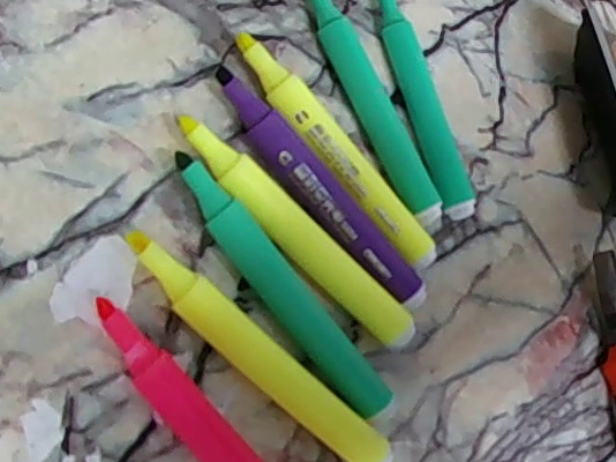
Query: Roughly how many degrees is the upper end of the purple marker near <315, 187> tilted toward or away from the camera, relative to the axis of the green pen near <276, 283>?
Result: 4° toward the camera
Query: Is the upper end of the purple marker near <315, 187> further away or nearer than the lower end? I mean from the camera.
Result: Nearer
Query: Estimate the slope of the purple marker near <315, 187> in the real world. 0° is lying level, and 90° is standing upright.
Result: 2°
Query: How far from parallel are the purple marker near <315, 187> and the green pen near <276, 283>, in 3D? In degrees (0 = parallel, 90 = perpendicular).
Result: 7°
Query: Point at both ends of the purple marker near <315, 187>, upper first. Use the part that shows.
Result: <213, 71> and <420, 304>
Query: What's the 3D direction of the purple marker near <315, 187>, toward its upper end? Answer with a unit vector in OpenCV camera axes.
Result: x=-0.67, y=-0.71, z=-0.19
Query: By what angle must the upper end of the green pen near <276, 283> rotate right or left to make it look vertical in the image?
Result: Turn it 38° right
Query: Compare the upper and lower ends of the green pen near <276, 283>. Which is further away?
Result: The lower end
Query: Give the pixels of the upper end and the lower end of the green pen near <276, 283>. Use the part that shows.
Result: <178, 152> and <382, 412>
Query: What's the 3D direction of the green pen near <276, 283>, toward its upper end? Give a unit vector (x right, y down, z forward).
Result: x=-0.61, y=-0.78, z=-0.12
